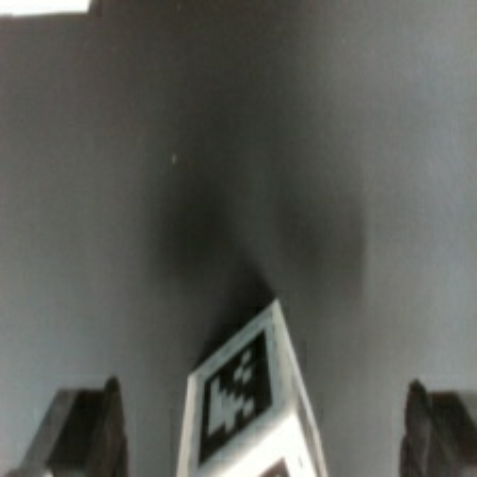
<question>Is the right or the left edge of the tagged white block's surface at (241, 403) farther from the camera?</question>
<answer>Left.</answer>
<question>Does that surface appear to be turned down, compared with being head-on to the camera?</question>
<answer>No.</answer>
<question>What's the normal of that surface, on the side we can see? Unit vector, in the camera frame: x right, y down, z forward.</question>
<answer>[-0.45, -0.83, -0.33]</answer>
